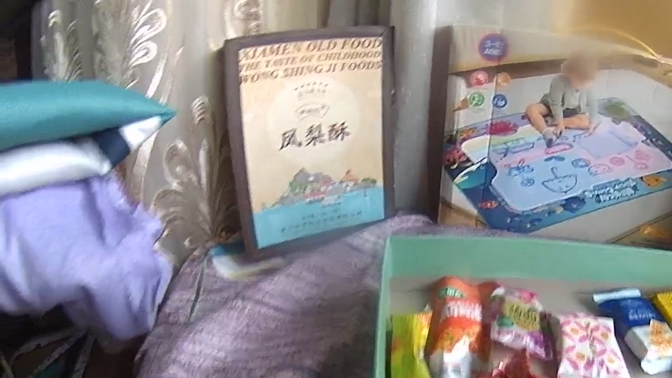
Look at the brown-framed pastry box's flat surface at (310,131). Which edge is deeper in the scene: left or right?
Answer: Right.
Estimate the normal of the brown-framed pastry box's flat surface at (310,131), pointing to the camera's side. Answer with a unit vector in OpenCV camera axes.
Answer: x=0.30, y=0.18, z=-0.94
